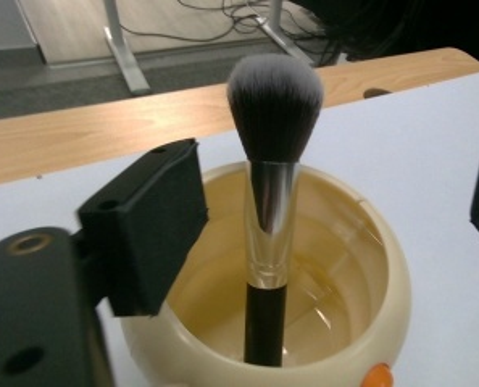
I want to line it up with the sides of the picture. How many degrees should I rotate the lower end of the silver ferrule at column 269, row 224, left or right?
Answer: Turn it 2° right
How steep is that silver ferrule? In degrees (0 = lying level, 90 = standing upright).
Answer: 56°
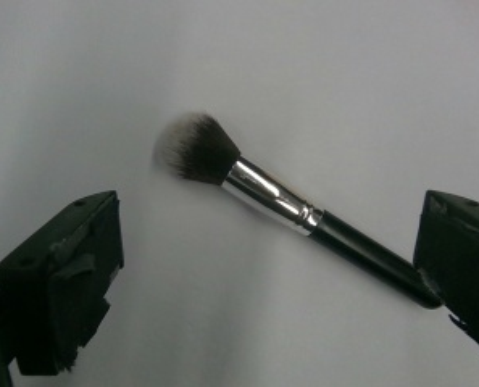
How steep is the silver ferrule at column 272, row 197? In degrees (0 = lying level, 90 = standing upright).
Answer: 4°
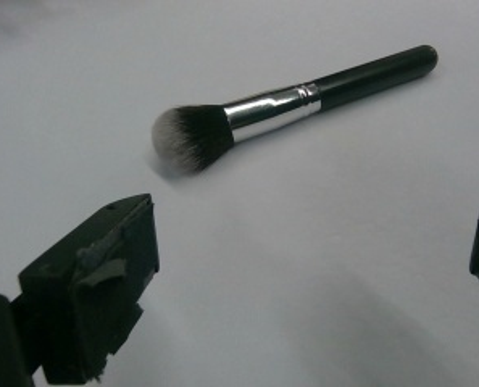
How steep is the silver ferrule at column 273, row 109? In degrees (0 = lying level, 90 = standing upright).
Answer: 4°
